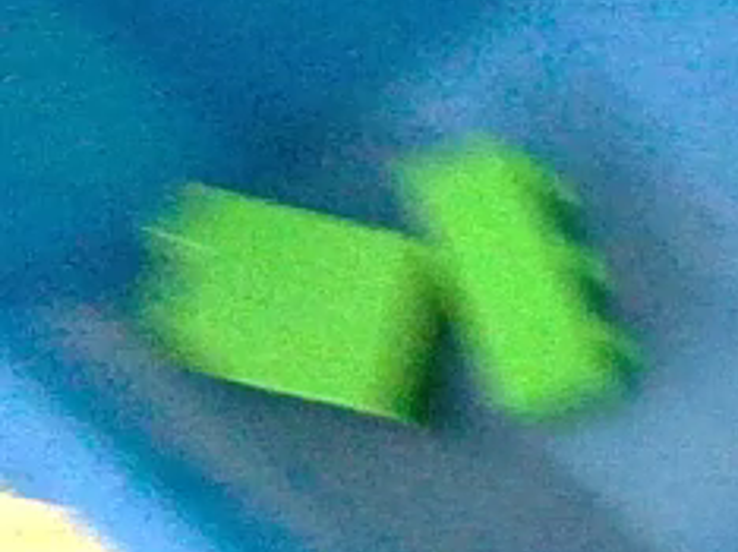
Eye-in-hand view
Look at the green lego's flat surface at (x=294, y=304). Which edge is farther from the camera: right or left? Left.
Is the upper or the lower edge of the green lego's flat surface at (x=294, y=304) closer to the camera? Lower.
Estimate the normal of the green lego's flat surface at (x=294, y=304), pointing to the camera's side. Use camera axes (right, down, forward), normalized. (-0.21, -0.21, -0.95)
